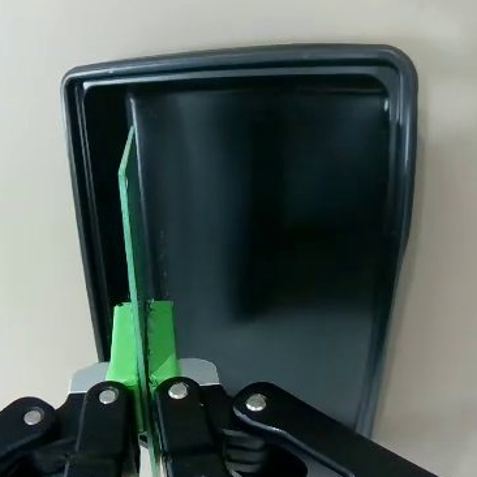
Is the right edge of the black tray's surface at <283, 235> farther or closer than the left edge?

closer

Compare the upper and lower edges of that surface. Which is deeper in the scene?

lower

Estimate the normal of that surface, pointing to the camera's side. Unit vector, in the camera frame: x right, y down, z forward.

(-0.50, 0.31, -0.81)

